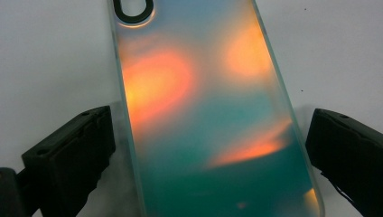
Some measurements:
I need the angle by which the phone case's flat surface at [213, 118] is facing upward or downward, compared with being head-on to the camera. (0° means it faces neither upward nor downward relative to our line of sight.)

upward by 8°

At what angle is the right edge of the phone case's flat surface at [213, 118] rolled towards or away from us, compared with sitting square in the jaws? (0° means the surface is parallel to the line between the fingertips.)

0°

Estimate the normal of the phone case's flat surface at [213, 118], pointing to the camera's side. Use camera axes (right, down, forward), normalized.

(0.00, -0.19, -0.98)

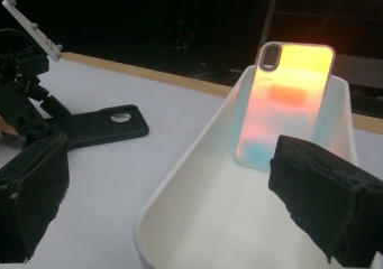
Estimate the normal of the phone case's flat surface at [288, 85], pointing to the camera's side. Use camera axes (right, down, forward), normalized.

(-0.16, 0.04, -0.99)

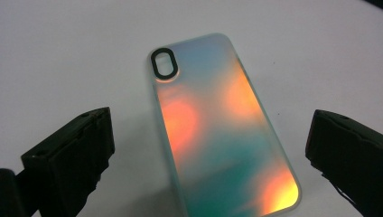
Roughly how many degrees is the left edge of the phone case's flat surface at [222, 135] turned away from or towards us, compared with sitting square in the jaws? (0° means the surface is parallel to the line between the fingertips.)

away from us by 2°

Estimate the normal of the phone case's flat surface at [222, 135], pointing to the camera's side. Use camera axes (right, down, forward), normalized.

(-0.03, -0.40, -0.91)

